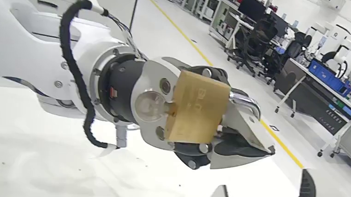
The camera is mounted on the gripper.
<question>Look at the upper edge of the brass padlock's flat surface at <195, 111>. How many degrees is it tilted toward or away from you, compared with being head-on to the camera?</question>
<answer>Toward by 7°</answer>
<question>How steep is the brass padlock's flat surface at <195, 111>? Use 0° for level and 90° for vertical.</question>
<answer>69°</answer>
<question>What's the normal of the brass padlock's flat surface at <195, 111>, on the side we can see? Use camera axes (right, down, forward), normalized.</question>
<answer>[0.05, 0.08, -1.00]</answer>
